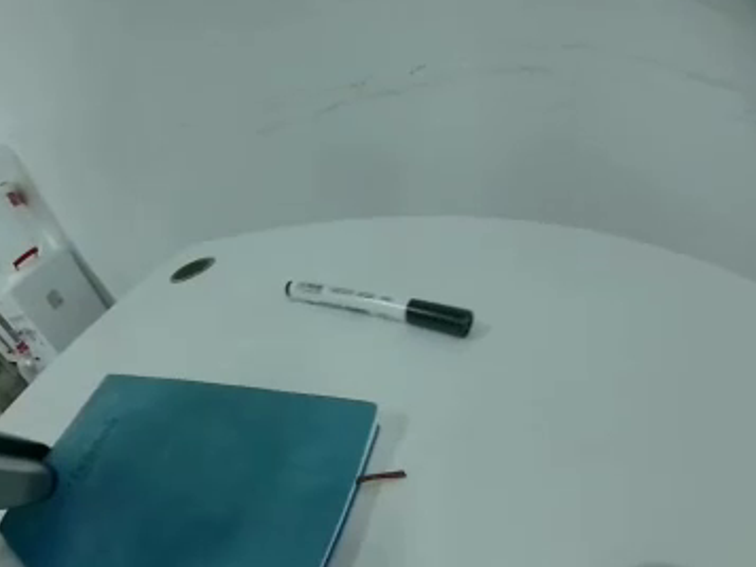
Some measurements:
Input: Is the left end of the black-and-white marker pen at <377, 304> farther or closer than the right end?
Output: farther
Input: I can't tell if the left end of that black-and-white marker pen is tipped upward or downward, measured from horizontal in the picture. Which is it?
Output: upward
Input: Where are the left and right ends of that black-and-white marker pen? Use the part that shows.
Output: <286, 289> and <471, 326>
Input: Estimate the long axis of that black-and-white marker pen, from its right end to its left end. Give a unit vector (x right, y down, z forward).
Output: x=-0.87, y=-0.14, z=0.48
